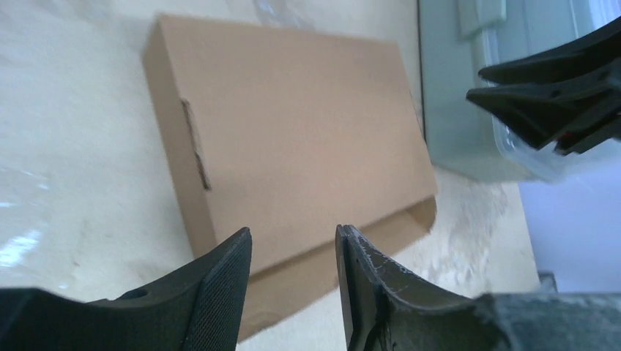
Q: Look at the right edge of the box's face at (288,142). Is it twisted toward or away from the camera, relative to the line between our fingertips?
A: away from the camera
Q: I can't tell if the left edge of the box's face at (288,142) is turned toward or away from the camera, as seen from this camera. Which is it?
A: toward the camera
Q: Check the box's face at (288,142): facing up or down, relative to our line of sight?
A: up
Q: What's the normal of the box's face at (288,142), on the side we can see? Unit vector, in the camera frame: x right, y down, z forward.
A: x=0.59, y=-0.18, z=-0.79
